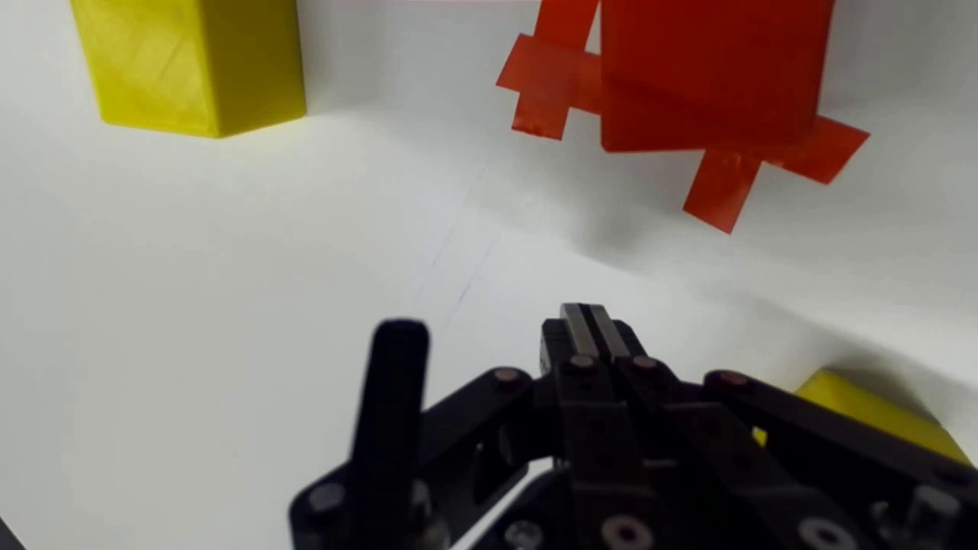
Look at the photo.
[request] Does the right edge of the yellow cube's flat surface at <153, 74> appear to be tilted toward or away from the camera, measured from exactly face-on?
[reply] Toward
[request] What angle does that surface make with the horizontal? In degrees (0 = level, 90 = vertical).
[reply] 1 degree
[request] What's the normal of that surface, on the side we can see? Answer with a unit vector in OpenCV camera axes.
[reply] (-0.25, 0.41, -0.88)
